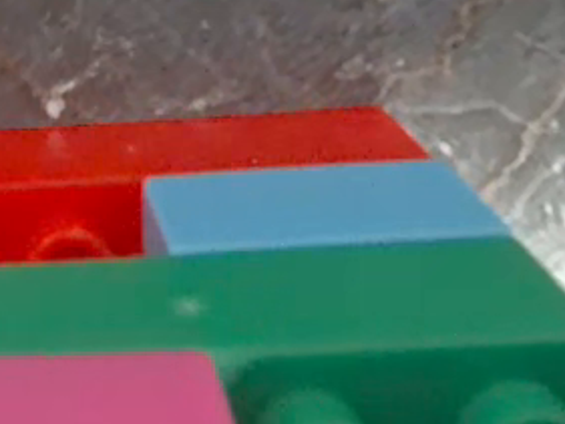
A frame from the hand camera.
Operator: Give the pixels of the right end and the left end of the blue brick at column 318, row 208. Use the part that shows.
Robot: column 503, row 197 and column 144, row 218
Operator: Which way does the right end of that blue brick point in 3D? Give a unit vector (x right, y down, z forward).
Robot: (0.96, -0.07, 0.28)
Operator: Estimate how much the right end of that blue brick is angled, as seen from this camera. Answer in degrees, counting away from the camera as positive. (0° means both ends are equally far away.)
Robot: 18
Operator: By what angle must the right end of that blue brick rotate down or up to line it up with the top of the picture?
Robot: Turn it down by 3 deg.
